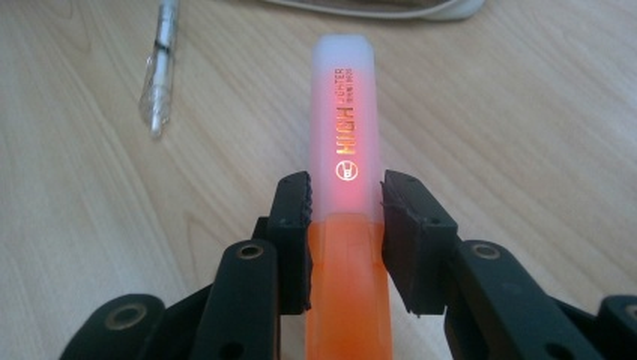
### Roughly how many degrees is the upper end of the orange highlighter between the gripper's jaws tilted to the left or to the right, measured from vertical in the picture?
Left by 3°

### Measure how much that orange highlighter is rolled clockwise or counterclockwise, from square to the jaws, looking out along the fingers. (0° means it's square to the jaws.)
CCW by 1°

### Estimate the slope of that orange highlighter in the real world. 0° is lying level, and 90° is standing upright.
0°

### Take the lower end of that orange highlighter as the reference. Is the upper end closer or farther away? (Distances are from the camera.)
Farther away

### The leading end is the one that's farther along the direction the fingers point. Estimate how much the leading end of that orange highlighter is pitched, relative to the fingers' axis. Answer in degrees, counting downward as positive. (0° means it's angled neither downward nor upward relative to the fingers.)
-47

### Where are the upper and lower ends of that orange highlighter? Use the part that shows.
x=338, y=34 and x=353, y=359

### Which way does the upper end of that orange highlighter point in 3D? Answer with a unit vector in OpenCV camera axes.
[-0.01, -0.90, 0.43]

